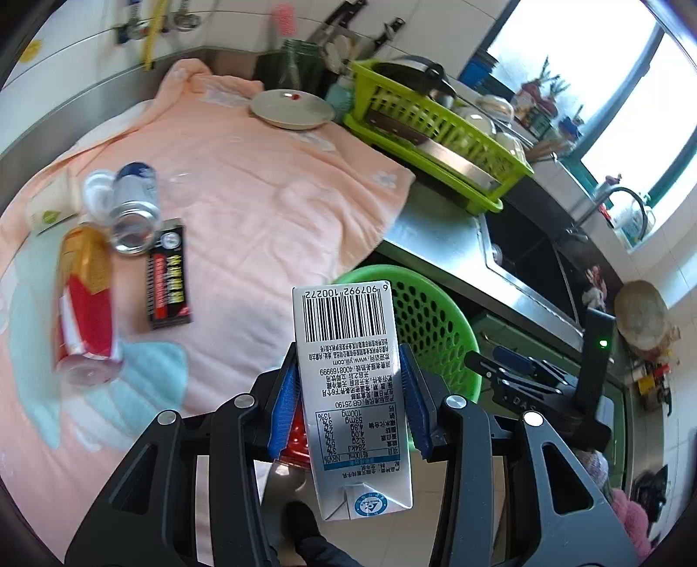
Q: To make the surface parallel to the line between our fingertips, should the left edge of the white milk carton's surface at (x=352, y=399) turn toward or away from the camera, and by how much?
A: Turn it away from the camera by 4 degrees.
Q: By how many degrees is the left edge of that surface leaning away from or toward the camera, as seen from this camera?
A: Toward by 6 degrees.
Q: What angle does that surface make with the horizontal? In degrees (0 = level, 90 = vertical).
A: 23 degrees.
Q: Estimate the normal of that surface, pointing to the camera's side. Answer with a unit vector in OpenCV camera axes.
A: (0.08, -0.30, -0.95)
